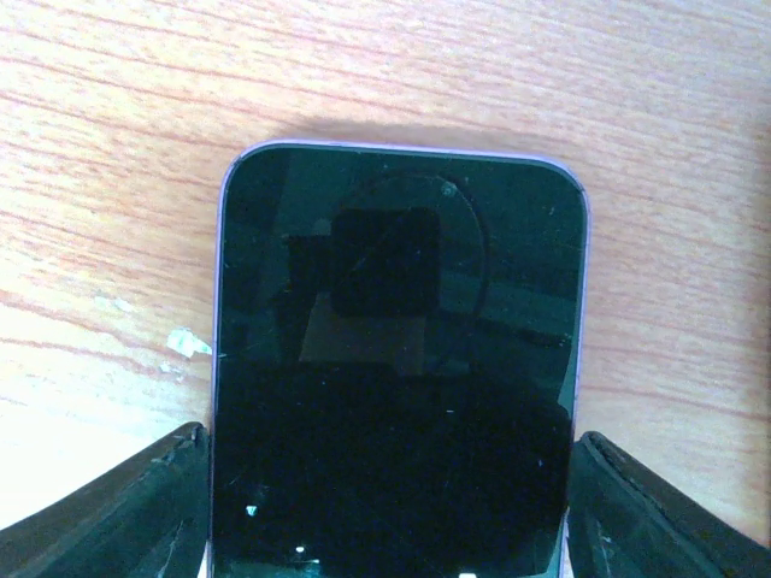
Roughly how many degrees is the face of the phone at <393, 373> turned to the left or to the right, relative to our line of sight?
4 degrees to the right
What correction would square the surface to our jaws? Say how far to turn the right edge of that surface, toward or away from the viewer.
turn it 4 degrees toward the viewer
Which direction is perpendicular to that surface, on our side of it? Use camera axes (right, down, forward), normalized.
(0.04, 0.03, -1.00)
